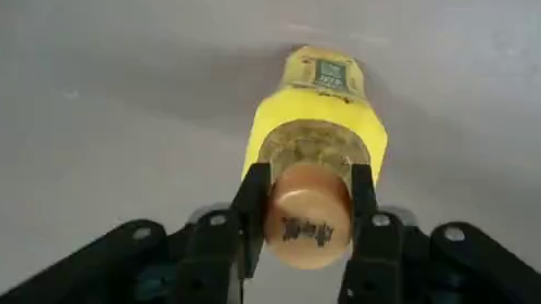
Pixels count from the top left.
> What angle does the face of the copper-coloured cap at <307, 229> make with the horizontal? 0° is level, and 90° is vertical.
0°
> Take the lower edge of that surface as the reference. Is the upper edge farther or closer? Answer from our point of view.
Closer
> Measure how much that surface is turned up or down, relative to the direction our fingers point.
Up by 3°
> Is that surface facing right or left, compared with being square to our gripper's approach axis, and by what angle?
Right by 5°
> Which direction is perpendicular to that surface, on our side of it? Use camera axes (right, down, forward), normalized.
[-0.07, 0.31, -0.95]
